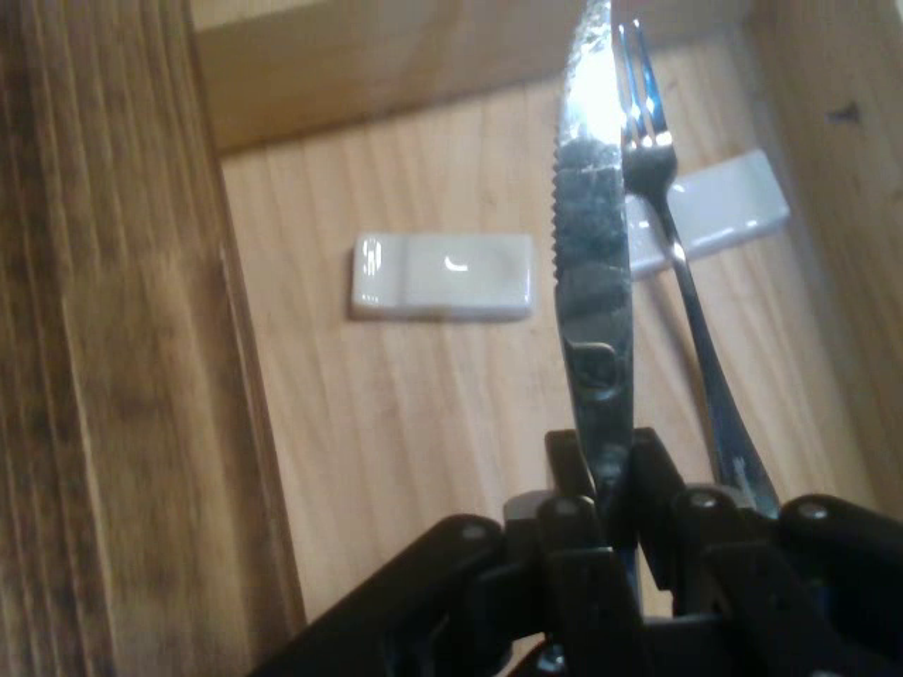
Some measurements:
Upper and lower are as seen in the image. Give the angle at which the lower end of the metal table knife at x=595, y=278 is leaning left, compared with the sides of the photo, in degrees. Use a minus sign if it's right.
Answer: -2
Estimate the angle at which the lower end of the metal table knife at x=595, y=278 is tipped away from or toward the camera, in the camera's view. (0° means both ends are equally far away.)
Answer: Away by 6 degrees
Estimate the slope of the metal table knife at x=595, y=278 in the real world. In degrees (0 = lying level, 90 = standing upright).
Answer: 20 degrees
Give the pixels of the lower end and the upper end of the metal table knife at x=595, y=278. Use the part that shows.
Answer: x=608, y=543 and x=584, y=1
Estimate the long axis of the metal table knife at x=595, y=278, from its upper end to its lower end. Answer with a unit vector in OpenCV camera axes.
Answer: [0.07, 0.99, 0.15]
